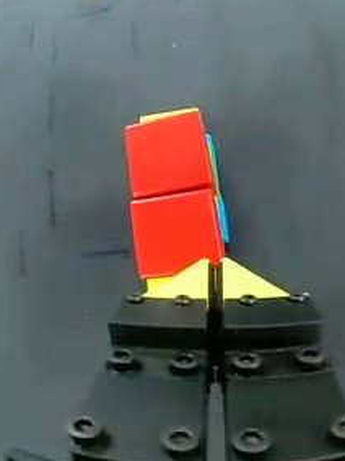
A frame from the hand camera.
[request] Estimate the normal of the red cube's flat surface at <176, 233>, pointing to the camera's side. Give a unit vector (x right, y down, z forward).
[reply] (-0.15, -0.06, -0.99)
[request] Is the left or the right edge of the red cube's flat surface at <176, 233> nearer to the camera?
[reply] the right edge
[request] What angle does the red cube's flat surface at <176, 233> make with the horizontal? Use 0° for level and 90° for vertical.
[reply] 4 degrees
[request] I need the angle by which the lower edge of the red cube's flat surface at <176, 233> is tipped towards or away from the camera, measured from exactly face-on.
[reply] 3 degrees towards the camera
